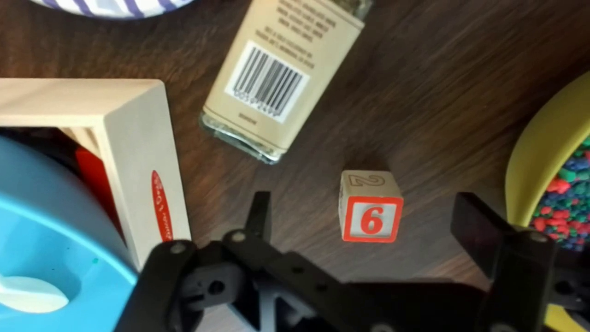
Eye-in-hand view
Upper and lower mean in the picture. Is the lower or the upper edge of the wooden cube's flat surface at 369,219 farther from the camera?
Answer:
the lower edge
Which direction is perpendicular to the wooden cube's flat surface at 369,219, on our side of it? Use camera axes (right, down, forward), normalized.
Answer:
[-0.02, 0.43, -0.90]
